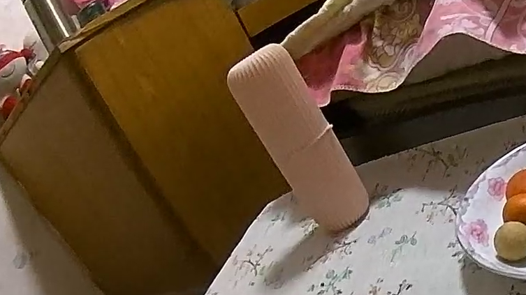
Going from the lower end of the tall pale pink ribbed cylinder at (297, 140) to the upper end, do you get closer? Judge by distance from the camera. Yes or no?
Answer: yes
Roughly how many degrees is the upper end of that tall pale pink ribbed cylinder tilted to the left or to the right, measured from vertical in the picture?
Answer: left by 32°
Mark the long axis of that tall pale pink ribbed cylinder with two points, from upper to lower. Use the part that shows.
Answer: (246, 57) and (352, 224)
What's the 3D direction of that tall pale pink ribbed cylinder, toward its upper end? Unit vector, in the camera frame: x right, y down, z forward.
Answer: [-0.56, -0.79, -0.27]
